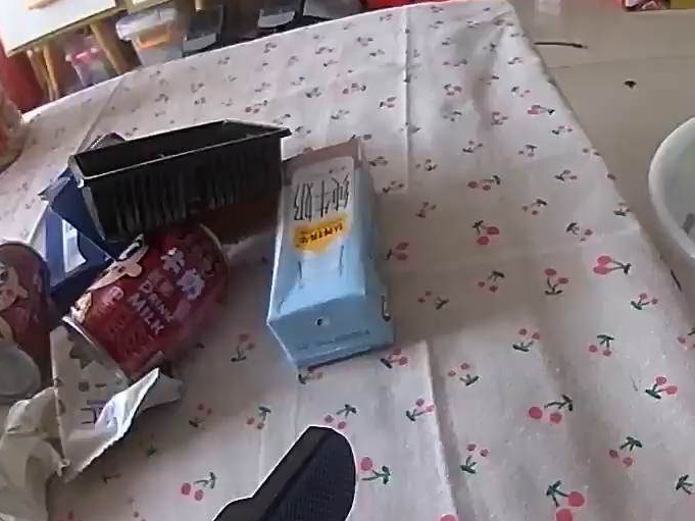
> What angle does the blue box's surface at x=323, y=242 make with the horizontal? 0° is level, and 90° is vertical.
3 deg.
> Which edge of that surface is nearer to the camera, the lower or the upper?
The lower edge.
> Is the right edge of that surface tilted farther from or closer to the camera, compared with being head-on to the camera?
Closer to the camera.
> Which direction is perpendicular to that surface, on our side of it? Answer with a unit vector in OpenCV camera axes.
x=-0.32, y=-0.70, z=-0.63
